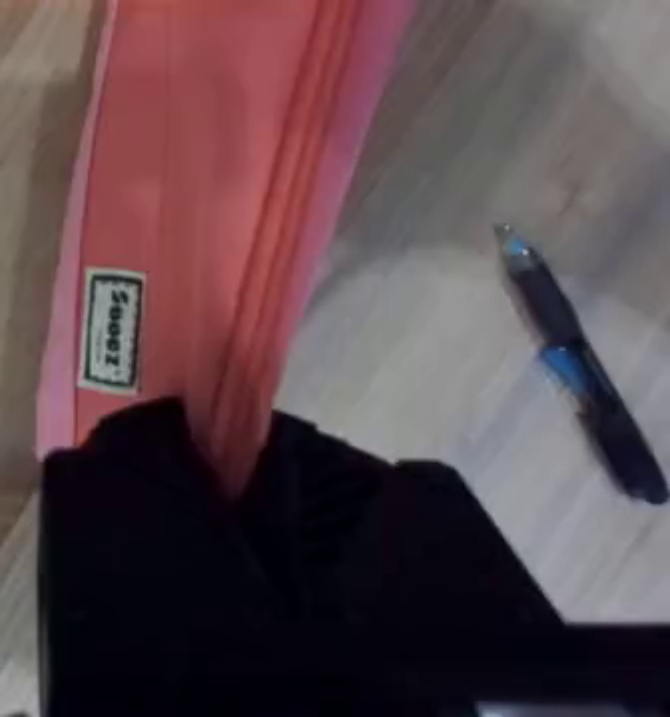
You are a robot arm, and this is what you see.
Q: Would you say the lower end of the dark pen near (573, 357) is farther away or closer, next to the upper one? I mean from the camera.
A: farther away
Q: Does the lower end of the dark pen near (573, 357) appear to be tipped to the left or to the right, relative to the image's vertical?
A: right
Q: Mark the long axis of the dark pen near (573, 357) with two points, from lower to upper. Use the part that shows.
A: (652, 505) and (502, 223)
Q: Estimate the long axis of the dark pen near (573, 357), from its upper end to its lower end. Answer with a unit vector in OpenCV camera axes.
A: (0.45, 0.78, 0.43)
